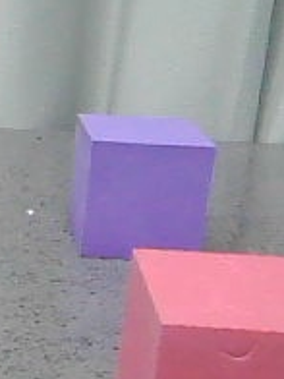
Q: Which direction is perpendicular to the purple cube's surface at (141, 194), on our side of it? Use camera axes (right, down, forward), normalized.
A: [0.20, 0.32, -0.93]
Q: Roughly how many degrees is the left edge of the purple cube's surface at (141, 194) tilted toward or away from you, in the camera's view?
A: 12° toward
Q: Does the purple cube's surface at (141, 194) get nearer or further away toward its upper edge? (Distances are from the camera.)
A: nearer
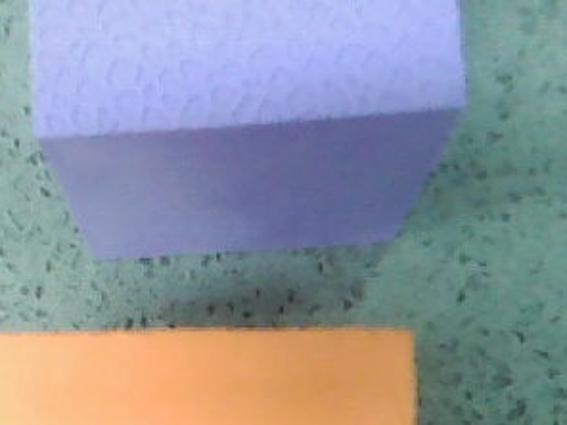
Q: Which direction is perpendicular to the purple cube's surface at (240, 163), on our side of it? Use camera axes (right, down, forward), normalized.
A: [0.05, 0.94, -0.33]
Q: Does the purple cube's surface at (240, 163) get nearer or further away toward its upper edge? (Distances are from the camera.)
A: nearer
